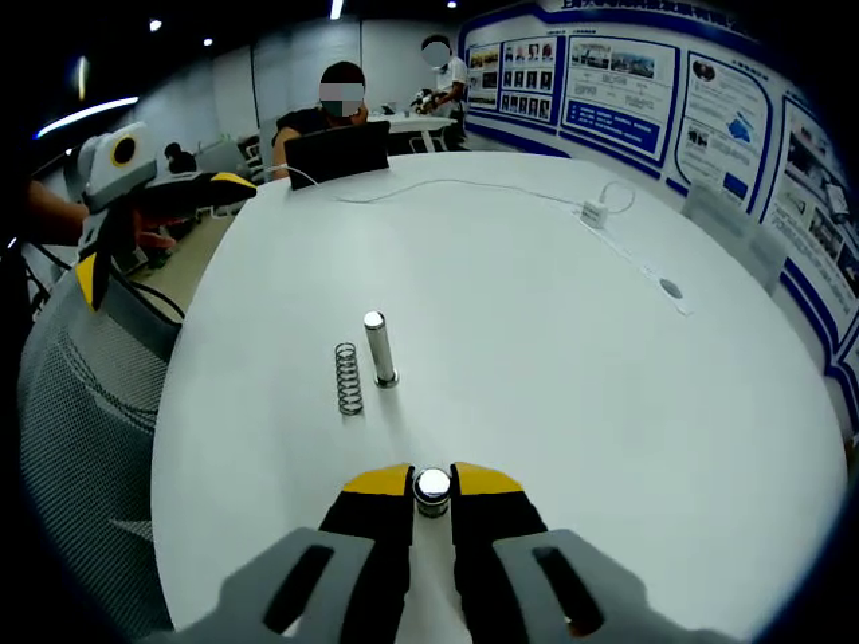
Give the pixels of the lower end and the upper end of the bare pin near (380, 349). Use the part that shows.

(389, 387) and (372, 311)

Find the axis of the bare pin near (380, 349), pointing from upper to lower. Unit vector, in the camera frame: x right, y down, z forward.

[0.01, 0.70, 0.71]

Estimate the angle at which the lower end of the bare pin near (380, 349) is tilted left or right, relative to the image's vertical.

right by 13 deg

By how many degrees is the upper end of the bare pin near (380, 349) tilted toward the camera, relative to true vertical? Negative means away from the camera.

0

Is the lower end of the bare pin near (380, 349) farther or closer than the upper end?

farther

